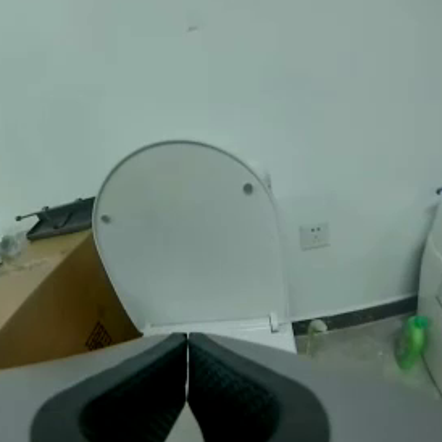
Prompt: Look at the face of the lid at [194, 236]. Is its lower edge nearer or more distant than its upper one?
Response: More distant

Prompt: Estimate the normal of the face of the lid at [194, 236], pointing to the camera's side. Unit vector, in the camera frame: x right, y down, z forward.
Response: x=-0.06, y=0.36, z=-0.93

